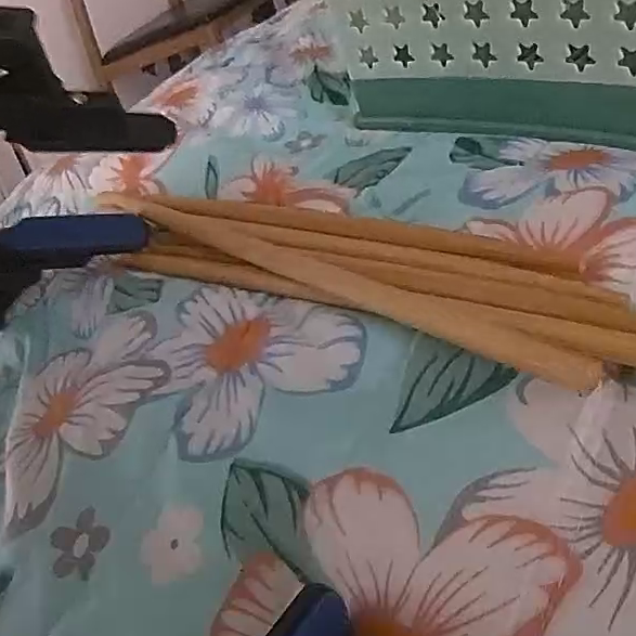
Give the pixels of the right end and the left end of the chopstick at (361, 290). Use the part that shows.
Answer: (601, 381) and (125, 203)
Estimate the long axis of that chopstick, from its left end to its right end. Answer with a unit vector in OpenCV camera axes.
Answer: [0.67, 0.28, -0.69]
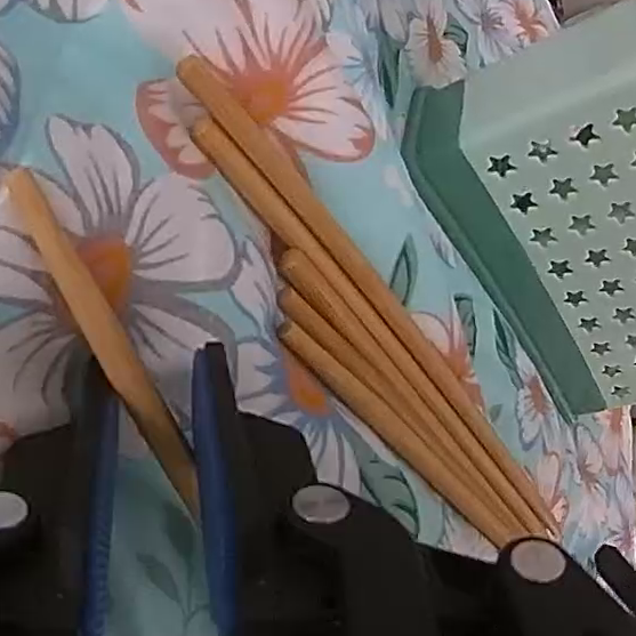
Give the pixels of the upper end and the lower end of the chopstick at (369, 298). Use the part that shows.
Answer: (173, 68) and (551, 534)
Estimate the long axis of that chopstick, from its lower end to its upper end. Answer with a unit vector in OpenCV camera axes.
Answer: [-0.57, -0.64, -0.52]
